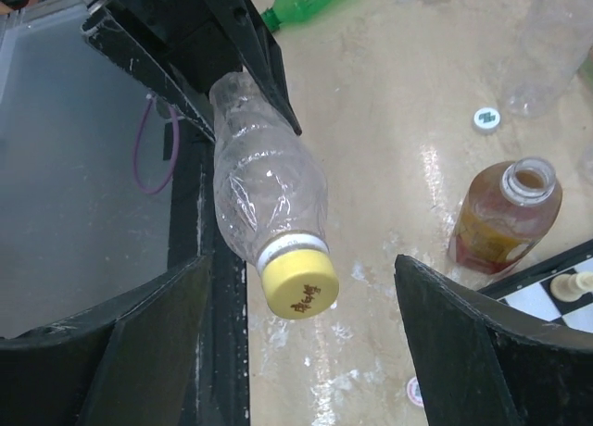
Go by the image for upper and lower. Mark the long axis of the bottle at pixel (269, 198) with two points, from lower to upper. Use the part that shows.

(309, 316) and (228, 73)

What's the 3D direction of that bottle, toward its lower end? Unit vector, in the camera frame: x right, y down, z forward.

(0.28, 0.72, -0.64)

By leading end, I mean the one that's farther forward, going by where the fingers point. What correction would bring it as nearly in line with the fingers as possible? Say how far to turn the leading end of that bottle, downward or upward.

turn it 1 degree up

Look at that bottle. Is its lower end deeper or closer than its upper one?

closer

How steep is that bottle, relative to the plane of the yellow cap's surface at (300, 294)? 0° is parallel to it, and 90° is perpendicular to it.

76 degrees

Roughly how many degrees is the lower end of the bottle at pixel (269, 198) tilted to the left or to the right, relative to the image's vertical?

18 degrees right

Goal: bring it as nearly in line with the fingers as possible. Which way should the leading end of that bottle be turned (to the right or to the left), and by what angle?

turn it 17 degrees right

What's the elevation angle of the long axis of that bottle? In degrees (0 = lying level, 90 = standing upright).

16 degrees

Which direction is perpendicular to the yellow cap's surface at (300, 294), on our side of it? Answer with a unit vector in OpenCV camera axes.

(0.21, 0.55, -0.81)

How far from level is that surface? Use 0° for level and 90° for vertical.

60 degrees

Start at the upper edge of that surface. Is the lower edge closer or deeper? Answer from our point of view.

deeper

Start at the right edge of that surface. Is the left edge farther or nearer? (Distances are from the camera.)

nearer

